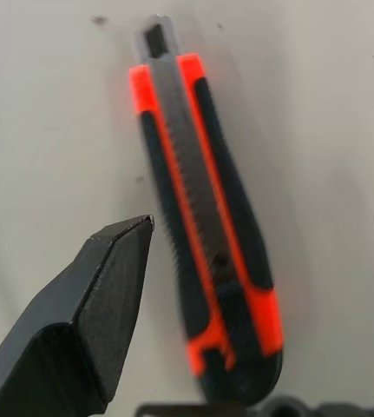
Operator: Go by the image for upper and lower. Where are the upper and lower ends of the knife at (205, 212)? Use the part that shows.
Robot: (155, 16) and (254, 404)
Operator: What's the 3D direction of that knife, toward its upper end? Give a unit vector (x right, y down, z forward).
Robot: (-0.24, -0.97, 0.08)
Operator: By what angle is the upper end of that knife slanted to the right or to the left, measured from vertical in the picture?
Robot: Left by 14°.
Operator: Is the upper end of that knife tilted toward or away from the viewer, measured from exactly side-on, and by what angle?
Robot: Away by 4°.
